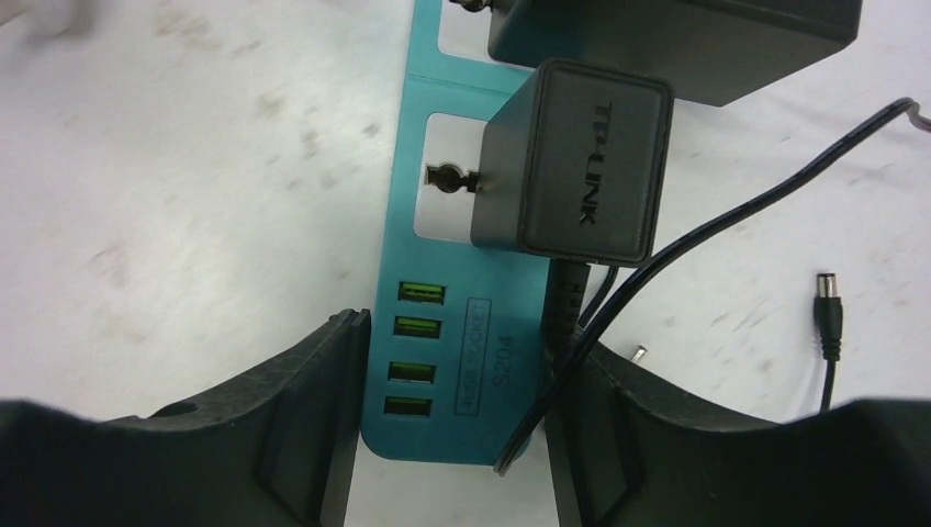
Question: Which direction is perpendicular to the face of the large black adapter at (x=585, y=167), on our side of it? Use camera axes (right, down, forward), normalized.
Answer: [0.08, 0.04, -1.00]

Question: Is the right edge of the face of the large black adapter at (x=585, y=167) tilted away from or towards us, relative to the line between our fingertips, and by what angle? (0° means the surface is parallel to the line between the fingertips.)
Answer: 4° away

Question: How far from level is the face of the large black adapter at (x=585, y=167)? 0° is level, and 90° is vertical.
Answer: 5°

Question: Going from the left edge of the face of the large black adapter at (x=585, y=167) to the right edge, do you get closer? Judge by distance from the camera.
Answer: no

